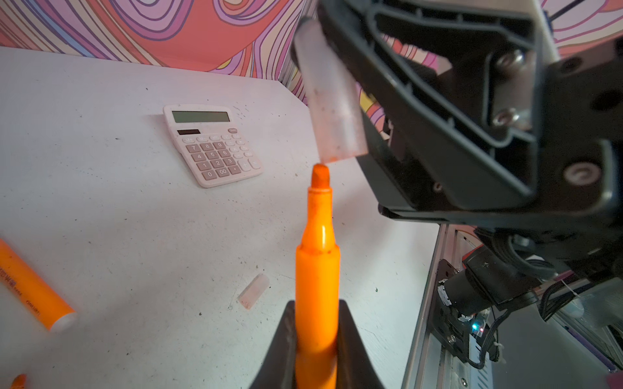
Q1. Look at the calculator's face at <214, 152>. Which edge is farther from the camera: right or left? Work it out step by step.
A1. Normal (right, down, forward): [0.54, -0.57, -0.62]
Result: the right edge

